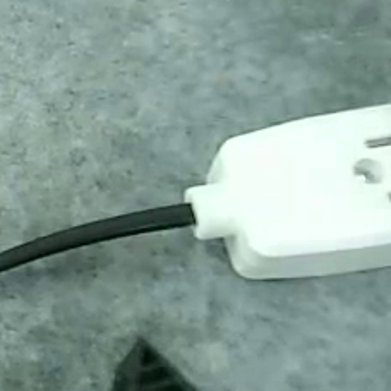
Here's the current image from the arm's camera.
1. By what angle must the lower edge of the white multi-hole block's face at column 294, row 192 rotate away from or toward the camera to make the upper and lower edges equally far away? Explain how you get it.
Normal (right, down, forward): x=0.19, y=-0.41, z=-0.89
Result: turn it 25° away from the camera
